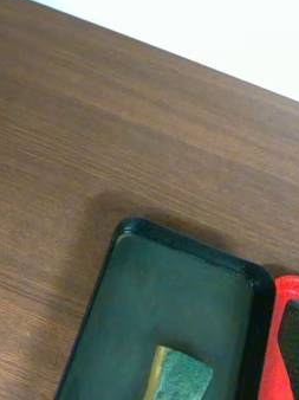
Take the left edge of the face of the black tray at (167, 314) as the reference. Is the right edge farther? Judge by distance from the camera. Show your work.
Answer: Normal (right, down, forward): (0.25, -0.37, -0.89)
Result: Yes.
